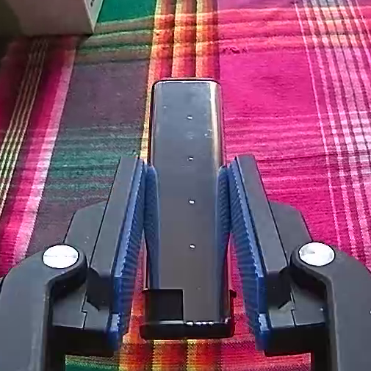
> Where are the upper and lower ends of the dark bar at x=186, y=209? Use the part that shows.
x=182, y=78 and x=189, y=339
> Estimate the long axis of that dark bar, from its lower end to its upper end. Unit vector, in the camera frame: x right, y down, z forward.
[-0.02, -0.86, 0.51]
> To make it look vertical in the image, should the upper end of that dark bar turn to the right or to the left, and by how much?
Turn it 2° right
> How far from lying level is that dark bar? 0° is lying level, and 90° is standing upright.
3°
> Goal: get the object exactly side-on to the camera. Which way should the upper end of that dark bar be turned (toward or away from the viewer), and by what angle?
Turn it 30° toward the viewer
